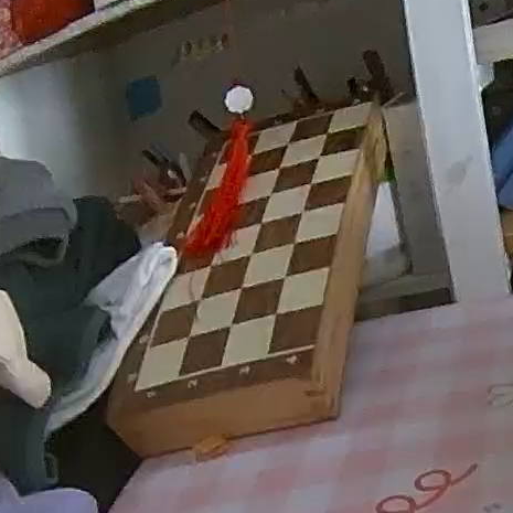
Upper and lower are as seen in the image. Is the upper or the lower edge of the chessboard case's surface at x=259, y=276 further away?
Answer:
upper
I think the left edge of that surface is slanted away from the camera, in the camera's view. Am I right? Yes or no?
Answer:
yes
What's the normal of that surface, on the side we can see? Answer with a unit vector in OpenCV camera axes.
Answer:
(-0.41, -0.71, -0.58)
